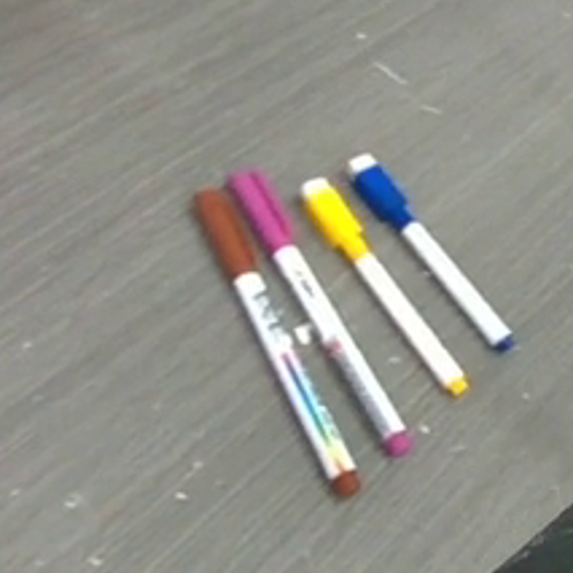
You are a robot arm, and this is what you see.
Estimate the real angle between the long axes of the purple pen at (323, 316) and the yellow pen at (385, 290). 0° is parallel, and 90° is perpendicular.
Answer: 6 deg
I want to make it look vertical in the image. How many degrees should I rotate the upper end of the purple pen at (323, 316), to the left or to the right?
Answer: turn it 30 deg to the right
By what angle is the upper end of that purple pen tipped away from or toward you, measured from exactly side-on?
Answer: 21 deg away from me
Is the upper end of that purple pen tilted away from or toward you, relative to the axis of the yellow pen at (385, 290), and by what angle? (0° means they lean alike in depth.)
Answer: 4 deg away from me
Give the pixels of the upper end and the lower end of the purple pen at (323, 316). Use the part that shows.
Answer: (238, 171) and (404, 453)
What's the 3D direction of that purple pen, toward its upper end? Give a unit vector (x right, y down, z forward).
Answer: x=-0.44, y=-0.81, z=0.38
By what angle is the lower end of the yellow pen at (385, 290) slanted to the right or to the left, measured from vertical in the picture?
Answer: 36 deg to the right
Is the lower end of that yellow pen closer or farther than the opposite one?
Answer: closer
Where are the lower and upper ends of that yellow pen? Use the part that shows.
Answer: (460, 394) and (307, 181)
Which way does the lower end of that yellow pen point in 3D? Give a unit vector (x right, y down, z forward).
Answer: x=0.52, y=0.79, z=-0.32
